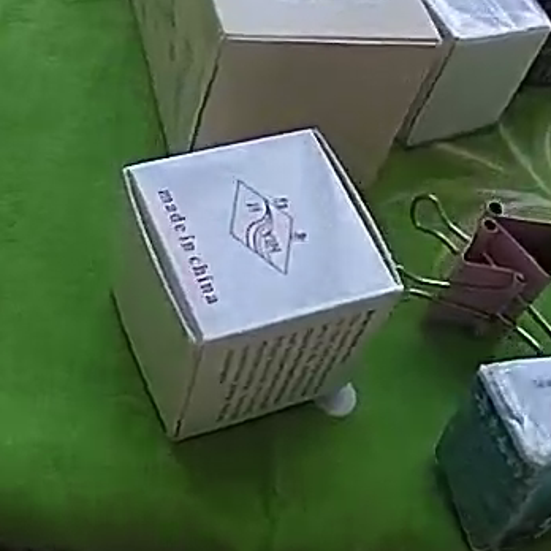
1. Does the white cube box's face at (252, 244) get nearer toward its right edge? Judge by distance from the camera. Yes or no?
no
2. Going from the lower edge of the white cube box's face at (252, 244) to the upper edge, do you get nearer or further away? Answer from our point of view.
further away
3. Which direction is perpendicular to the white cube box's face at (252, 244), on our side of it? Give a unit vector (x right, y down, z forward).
(0.22, -0.54, -0.81)
